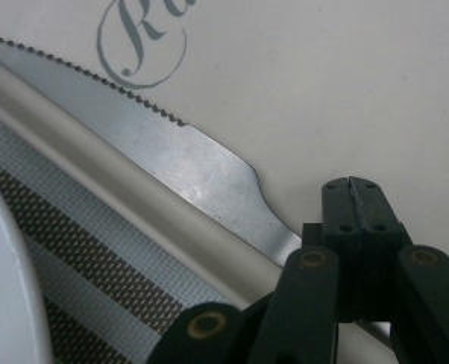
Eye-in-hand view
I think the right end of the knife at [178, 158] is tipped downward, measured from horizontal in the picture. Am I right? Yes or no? Yes.
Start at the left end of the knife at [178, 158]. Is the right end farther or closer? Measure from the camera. Closer.
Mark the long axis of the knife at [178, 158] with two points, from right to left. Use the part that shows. [299, 245] and [3, 35]
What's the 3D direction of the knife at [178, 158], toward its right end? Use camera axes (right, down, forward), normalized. [0.79, 0.58, -0.20]
